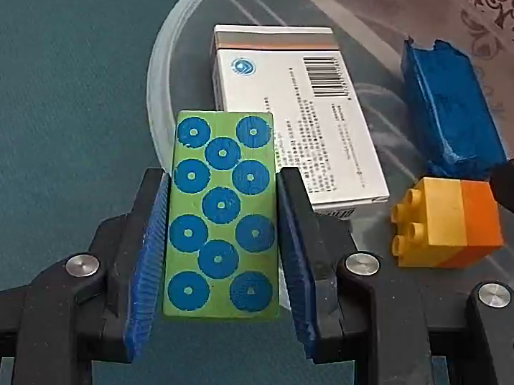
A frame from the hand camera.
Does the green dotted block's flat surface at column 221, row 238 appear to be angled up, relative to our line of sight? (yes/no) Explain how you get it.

Normal (right, down, forward): (0.09, -0.24, -0.97)
Result: Yes.

